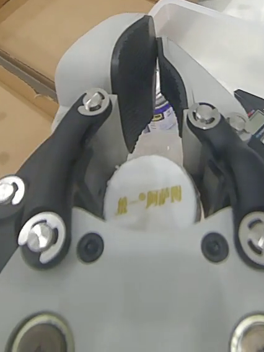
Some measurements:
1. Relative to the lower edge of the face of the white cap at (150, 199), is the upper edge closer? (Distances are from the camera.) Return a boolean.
False
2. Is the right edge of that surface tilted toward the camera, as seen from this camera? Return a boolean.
True
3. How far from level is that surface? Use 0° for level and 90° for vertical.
11 deg.
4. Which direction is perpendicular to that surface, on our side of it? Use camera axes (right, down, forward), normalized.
[-0.23, -0.41, -0.88]
